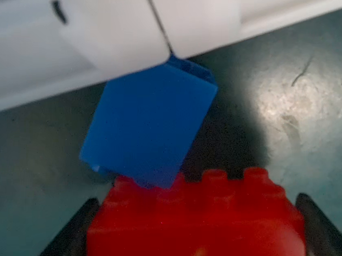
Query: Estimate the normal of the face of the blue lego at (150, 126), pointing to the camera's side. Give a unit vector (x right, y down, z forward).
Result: x=-0.01, y=0.46, z=-0.89
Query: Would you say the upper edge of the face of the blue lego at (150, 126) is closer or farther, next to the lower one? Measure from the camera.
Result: Closer.
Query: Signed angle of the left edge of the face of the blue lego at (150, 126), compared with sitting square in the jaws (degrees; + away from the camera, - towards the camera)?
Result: -4
